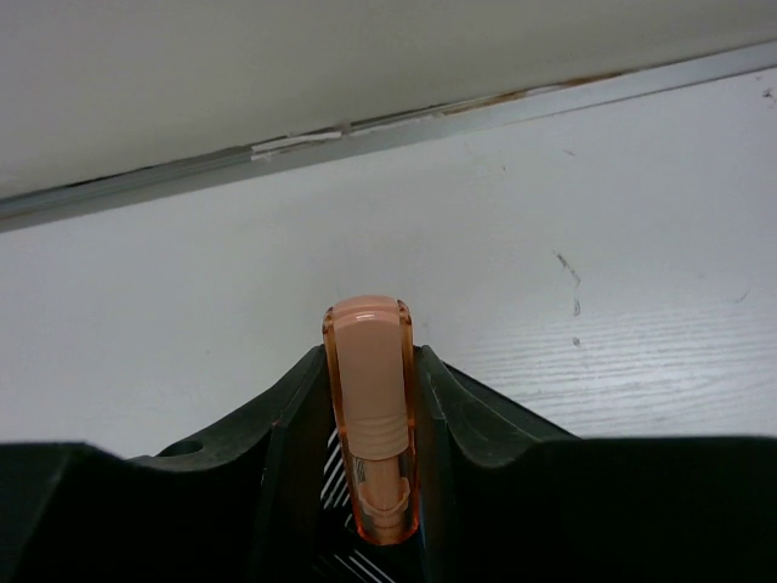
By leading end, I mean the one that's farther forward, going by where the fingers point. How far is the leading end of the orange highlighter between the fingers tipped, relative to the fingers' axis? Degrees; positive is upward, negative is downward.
56
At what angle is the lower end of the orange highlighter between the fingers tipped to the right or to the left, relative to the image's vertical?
Right by 5 degrees.
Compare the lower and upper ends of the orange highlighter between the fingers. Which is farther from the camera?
Lower.
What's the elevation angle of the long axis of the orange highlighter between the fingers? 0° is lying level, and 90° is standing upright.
38 degrees.
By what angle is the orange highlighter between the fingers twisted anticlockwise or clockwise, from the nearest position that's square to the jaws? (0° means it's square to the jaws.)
Anticlockwise by 3 degrees.
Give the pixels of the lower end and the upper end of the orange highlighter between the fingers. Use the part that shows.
(x=386, y=544) and (x=366, y=296)
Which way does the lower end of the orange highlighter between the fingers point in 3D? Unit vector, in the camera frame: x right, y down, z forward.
(0.07, 0.96, 0.27)
